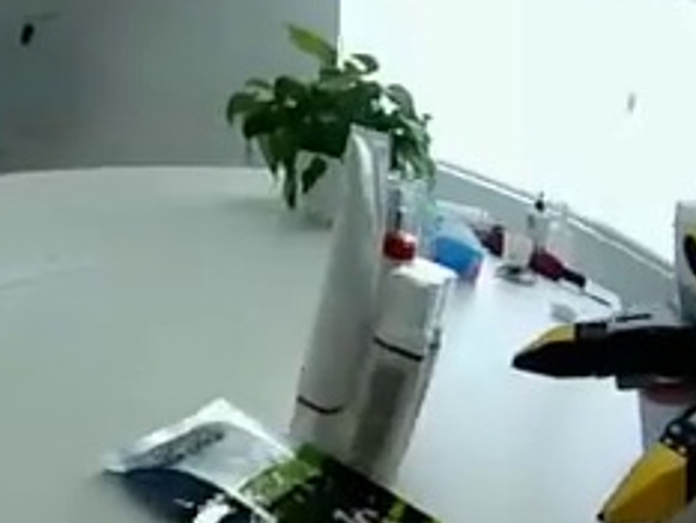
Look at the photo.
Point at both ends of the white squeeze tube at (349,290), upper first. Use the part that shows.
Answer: (371,133) and (312,445)
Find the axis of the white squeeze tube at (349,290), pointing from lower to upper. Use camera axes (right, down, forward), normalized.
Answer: [0.22, -0.96, -0.19]
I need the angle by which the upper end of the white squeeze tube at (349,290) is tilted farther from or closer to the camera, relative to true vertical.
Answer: Farther from the camera by 1 degree
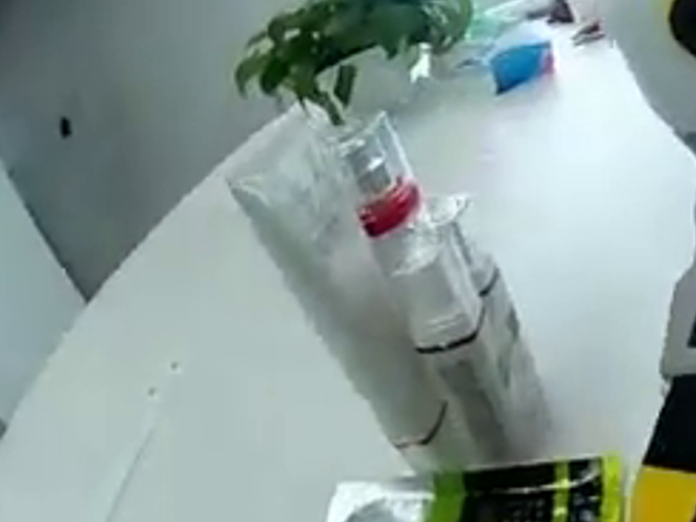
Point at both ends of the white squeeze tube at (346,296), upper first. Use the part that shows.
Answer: (265,130) and (441,461)
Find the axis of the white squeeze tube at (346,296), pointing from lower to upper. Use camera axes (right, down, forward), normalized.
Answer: [-0.46, -0.84, -0.30]
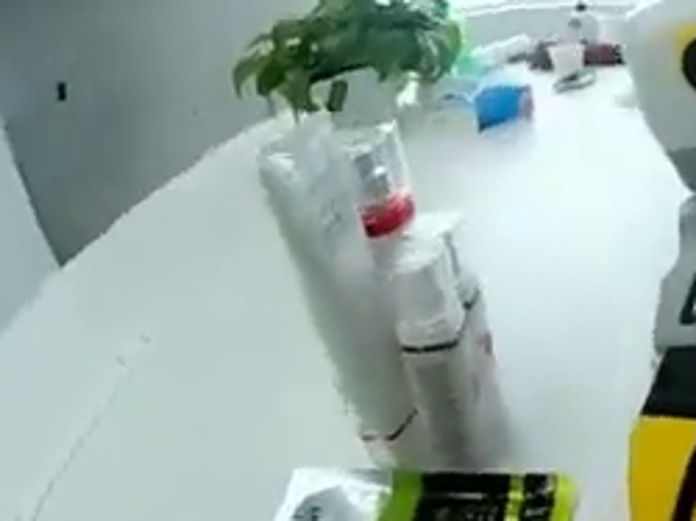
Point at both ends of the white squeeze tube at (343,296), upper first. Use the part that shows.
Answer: (287,122) and (410,468)
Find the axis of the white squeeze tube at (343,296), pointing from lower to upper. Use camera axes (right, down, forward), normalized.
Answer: [-0.32, -0.89, -0.34]
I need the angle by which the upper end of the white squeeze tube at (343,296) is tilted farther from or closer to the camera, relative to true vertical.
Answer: Farther from the camera by 3 degrees
